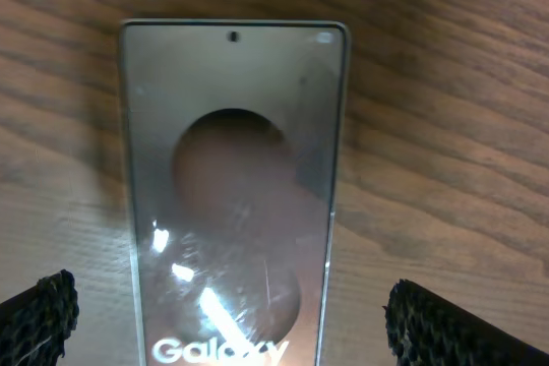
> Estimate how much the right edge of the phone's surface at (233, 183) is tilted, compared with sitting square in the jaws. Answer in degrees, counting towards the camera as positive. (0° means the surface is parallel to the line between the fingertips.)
-4
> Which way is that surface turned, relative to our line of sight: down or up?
Down
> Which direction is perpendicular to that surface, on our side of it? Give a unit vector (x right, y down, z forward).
x=0.18, y=0.26, z=-0.95
